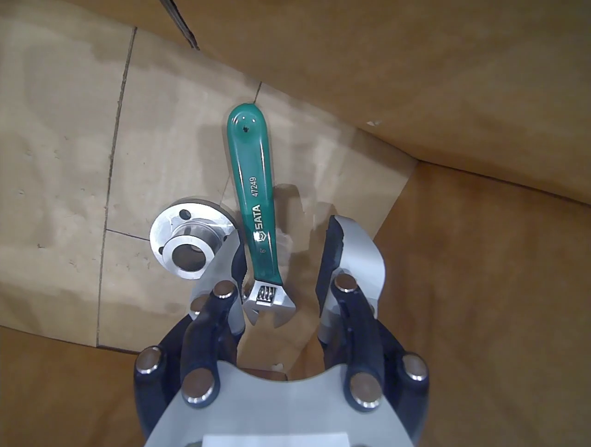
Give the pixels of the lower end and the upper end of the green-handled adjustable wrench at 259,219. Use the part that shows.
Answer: 272,327 and 244,103
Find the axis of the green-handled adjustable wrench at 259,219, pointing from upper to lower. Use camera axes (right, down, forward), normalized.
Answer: [0.05, 0.92, 0.38]
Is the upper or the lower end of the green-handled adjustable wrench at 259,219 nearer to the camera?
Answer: the upper end
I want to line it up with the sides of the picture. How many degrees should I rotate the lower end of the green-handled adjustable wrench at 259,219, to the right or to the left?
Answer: turn it to the left by 7 deg
